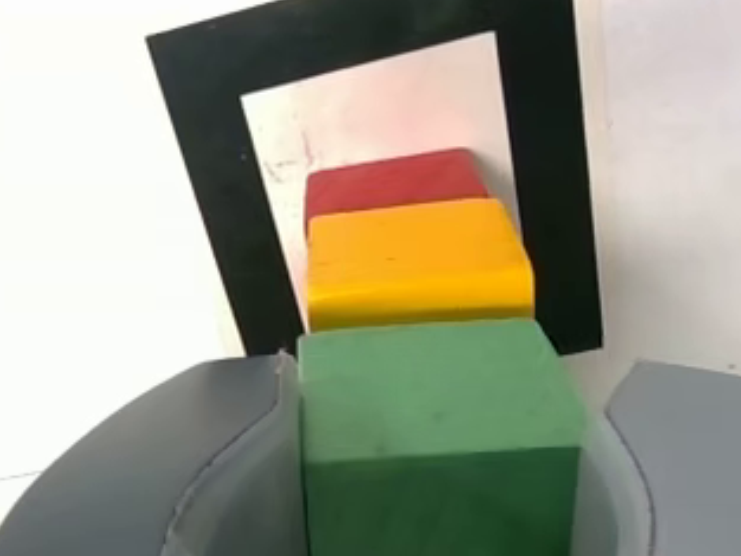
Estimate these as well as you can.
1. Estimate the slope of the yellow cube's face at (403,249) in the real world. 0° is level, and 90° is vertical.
90 deg
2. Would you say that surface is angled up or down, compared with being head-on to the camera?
up
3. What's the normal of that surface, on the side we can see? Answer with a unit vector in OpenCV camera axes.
[-0.09, -0.92, -0.38]
